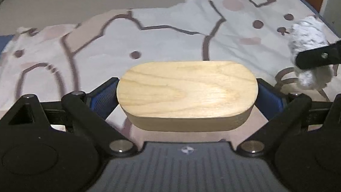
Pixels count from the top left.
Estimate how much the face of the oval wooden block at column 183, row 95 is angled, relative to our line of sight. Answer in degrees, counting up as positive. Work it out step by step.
Normal (right, down, forward): x=-0.08, y=-0.61, z=-0.79
Result: 37
